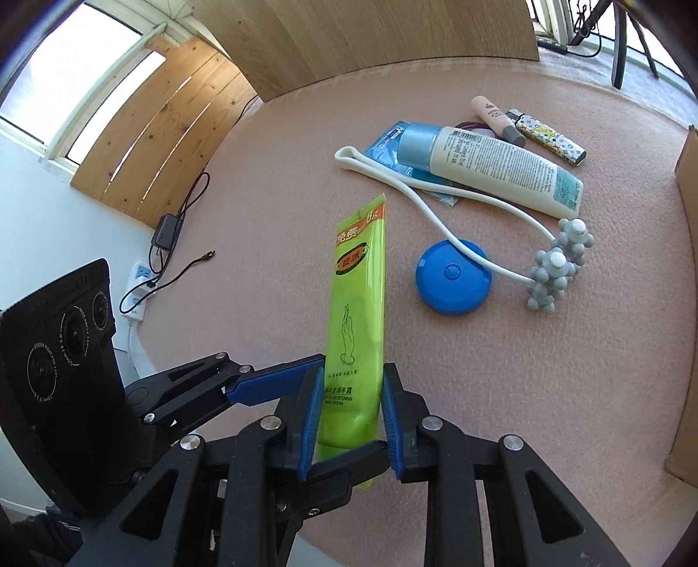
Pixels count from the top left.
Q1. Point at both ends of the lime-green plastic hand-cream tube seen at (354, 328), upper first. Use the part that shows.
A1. (362, 192) and (345, 462)

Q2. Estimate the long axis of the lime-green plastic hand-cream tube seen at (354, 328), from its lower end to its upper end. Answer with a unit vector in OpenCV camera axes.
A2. [0.07, -0.90, 0.44]

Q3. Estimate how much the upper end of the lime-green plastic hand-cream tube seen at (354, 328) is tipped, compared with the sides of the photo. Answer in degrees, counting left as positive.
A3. -4

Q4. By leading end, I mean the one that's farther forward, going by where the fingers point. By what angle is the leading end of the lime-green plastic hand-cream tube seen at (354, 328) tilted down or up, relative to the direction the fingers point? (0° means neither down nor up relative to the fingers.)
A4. up by 53 degrees

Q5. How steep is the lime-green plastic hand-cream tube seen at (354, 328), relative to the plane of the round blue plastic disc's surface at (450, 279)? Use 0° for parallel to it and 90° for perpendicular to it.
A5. 6 degrees

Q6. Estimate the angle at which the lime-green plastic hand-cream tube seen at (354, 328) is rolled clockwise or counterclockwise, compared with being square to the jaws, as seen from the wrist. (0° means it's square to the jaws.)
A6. clockwise by 5 degrees

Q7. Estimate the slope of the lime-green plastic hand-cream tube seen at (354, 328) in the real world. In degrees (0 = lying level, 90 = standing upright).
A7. 5 degrees

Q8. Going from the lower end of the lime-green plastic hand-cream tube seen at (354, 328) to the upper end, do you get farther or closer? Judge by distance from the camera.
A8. farther

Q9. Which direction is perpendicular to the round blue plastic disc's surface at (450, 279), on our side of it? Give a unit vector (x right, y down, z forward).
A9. [-0.46, -0.32, -0.83]

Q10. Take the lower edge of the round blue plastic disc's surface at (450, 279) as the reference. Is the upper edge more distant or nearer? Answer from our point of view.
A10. more distant

